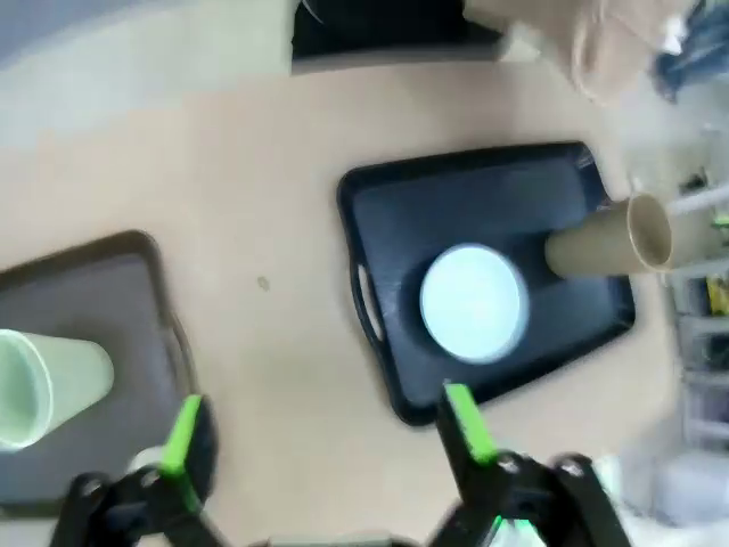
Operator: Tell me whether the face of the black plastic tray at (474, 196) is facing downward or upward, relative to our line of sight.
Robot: Up.
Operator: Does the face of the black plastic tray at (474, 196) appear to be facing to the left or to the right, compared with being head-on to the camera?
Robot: Right.
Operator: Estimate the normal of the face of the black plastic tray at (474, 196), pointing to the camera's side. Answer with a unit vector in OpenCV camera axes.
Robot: x=0.22, y=-0.13, z=-0.97
